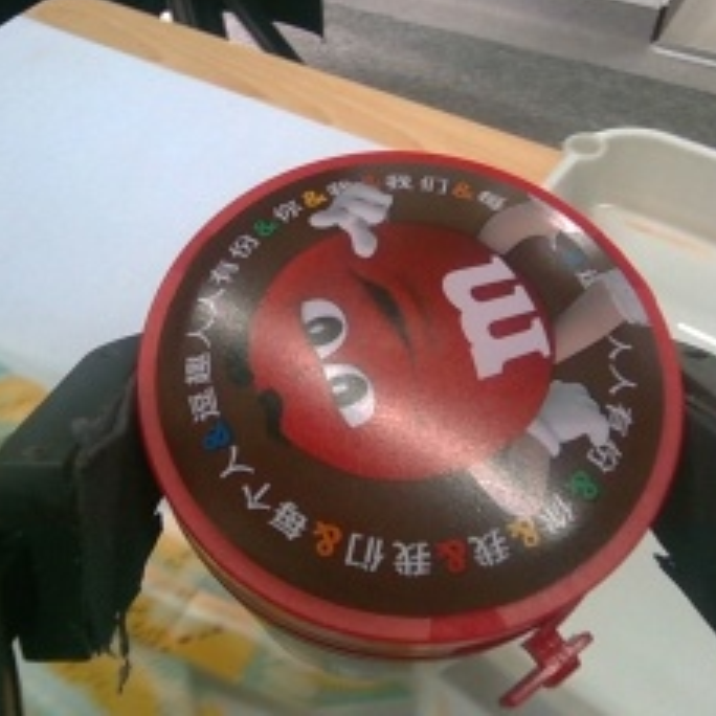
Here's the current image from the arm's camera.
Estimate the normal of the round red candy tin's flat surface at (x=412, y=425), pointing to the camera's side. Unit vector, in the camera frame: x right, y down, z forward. [0.02, -0.42, -0.91]
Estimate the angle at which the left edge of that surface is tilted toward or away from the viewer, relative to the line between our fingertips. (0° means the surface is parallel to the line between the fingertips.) 1° away
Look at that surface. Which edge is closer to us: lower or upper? lower
